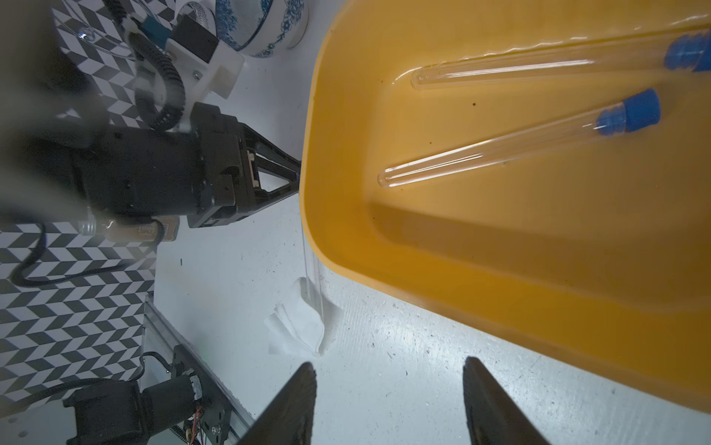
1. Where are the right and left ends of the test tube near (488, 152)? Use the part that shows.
(660, 108) and (378, 181)
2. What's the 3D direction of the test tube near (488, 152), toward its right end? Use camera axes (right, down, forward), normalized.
[0.79, -0.12, -0.60]
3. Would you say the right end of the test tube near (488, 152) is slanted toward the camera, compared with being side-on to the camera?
yes
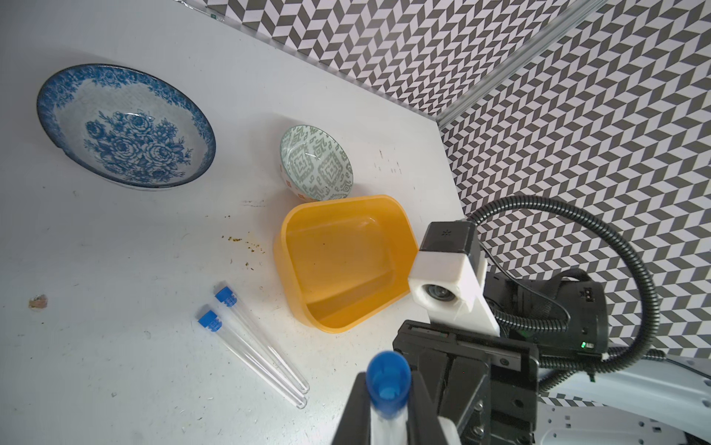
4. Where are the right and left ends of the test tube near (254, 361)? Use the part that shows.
(304, 407) and (204, 314)
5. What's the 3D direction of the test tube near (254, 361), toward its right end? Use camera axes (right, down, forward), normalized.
[0.61, 0.77, 0.19]
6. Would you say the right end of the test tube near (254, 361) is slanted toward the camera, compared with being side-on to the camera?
no
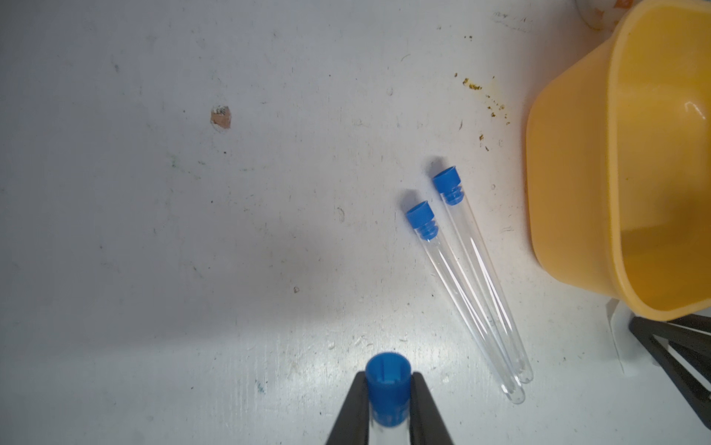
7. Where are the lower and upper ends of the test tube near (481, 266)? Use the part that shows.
(528, 382) and (442, 171)
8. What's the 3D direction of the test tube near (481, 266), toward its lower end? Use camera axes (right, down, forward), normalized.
[0.47, 0.87, 0.13]
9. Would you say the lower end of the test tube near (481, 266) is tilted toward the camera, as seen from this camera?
no
